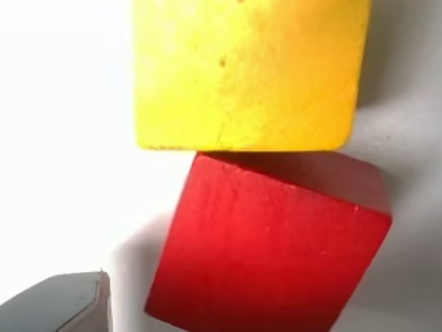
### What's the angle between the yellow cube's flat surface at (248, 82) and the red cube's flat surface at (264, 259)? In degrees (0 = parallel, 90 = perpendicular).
2°.

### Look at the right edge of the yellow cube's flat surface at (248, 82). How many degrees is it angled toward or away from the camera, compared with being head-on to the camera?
Toward by 4°.

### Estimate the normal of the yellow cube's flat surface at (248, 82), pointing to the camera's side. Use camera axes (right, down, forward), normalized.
x=-0.10, y=0.24, z=-0.96

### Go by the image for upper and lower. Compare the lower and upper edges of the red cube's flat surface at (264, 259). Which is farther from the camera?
Lower.

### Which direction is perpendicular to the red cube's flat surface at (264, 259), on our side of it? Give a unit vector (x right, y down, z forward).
x=-0.10, y=0.21, z=-0.97

